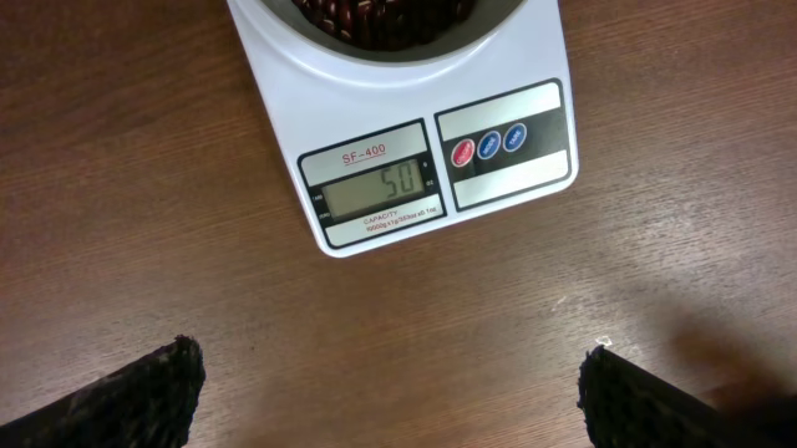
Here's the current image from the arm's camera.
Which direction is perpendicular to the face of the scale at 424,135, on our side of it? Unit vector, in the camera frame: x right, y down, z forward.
(0.11, 0.33, -0.94)
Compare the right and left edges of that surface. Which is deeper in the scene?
the right edge
